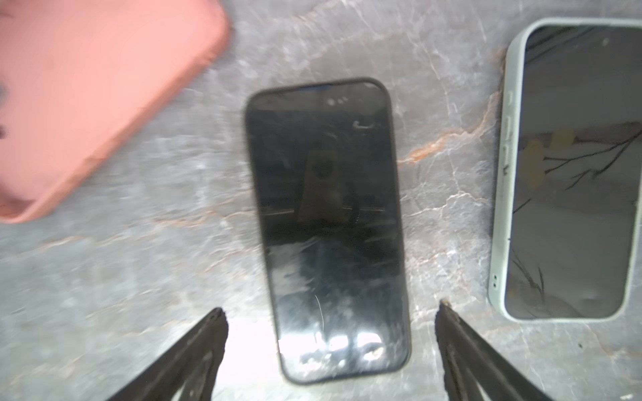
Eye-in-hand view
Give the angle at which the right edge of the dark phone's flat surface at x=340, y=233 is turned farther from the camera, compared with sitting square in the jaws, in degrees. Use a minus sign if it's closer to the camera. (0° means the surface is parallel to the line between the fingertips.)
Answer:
2
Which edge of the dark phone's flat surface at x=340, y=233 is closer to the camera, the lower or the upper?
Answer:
The upper edge
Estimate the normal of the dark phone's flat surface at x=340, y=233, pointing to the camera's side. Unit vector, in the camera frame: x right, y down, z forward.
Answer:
(0.00, 0.14, -0.99)
